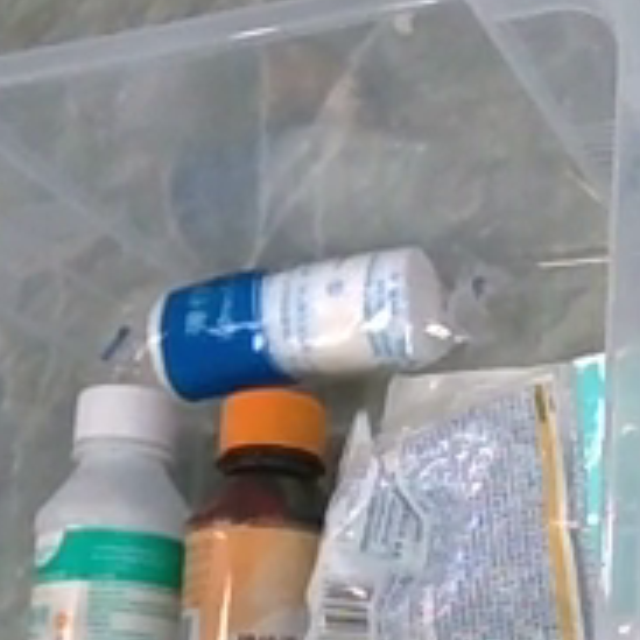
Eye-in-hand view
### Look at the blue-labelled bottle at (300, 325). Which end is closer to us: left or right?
The right end.

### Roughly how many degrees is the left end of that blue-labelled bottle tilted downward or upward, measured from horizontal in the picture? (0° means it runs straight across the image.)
Downward by 9 degrees.

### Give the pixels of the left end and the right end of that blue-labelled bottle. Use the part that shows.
(149, 350) and (448, 302)

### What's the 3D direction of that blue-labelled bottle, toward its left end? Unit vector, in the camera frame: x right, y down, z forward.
(-0.90, 0.15, 0.40)

